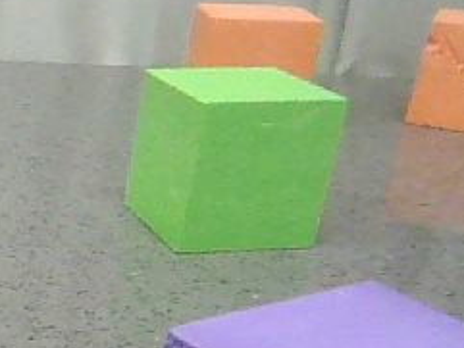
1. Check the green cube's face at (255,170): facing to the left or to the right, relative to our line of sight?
To the right
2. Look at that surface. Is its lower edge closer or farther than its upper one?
Farther
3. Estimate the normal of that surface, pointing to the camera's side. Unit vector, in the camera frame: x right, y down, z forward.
(0.44, 0.31, -0.84)
